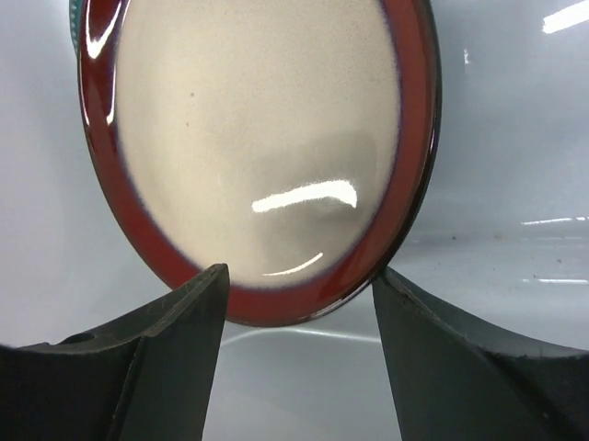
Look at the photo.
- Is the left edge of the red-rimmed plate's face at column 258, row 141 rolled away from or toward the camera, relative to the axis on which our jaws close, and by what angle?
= 29 degrees away from the camera
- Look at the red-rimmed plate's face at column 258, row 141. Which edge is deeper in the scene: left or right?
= the left edge
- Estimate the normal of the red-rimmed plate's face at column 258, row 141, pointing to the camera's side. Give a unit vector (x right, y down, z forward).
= (-0.50, 0.19, -0.85)
